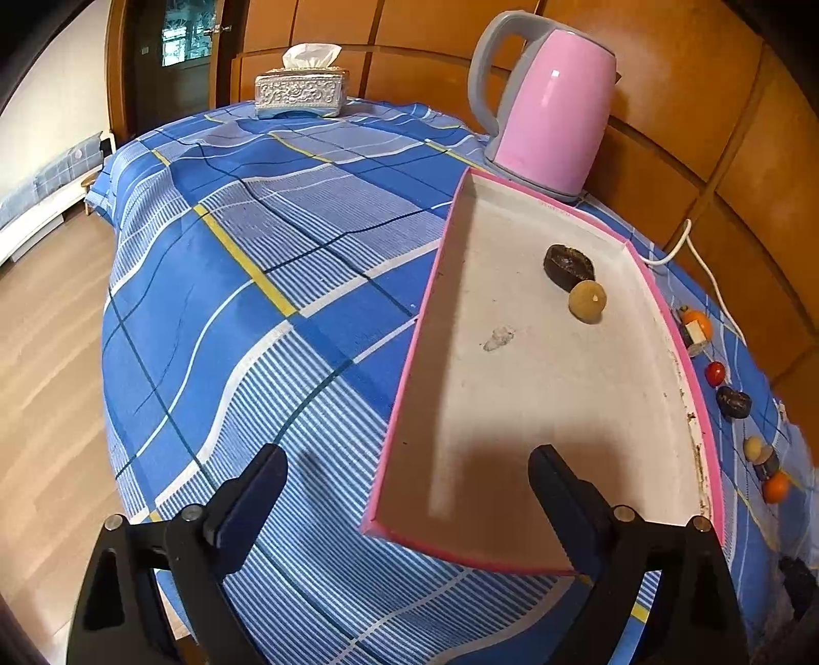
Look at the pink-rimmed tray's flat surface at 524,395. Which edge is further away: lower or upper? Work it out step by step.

Normal (right, down, forward): x=0.20, y=-0.64, z=-0.75
Result: the upper edge

